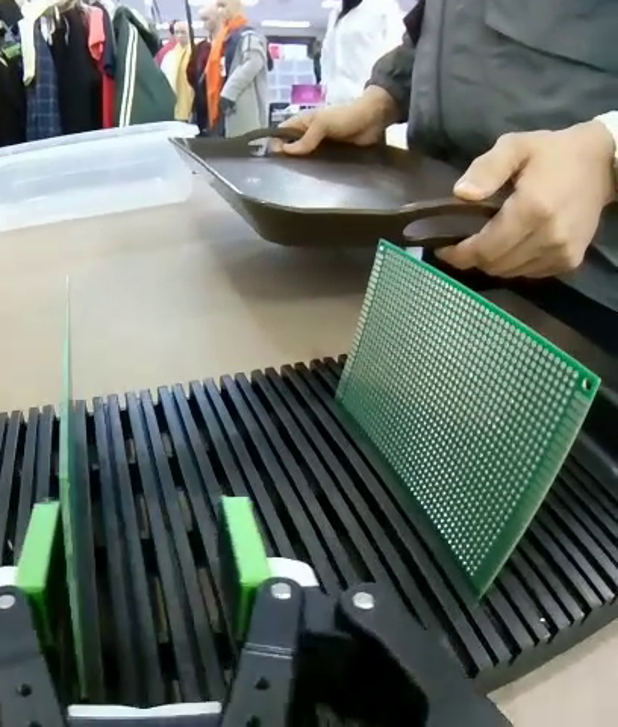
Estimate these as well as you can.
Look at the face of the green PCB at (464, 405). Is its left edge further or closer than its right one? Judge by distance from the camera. further
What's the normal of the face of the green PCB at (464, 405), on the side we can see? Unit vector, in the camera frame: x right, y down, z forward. (-0.89, -0.06, -0.45)
